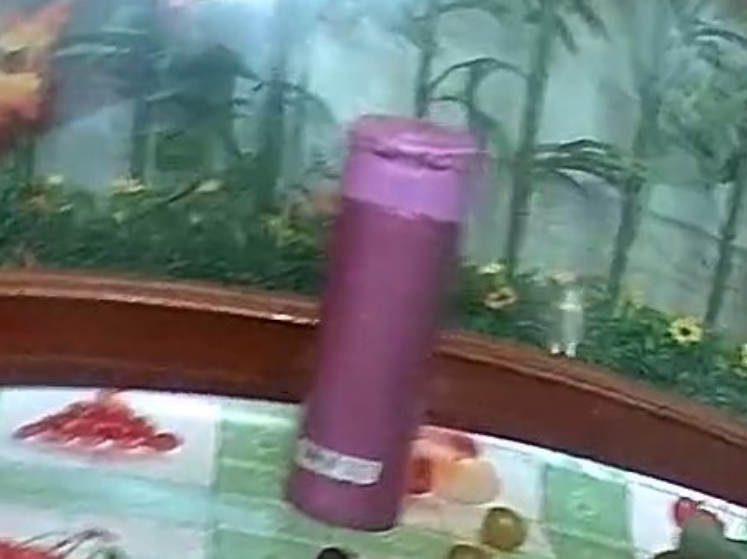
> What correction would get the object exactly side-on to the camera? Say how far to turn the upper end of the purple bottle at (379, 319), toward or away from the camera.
Turn it 9° away from the camera.
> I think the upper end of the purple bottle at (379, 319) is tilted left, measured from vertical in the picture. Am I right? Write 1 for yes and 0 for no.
0
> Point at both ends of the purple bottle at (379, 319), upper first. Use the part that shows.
(420, 119) and (332, 522)
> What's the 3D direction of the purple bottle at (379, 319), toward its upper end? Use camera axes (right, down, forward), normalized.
x=0.22, y=-0.97, z=-0.11
